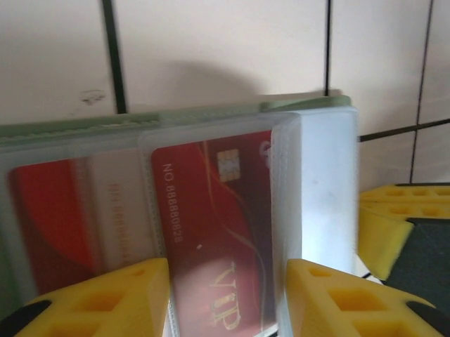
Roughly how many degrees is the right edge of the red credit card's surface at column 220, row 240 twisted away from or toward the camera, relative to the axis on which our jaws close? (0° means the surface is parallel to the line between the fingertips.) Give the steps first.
Normal (right, down, forward): (0.42, 0.16, -0.90)
Line between the fingertips: (1.00, 0.00, 0.00)
Result: 25 degrees away from the camera.
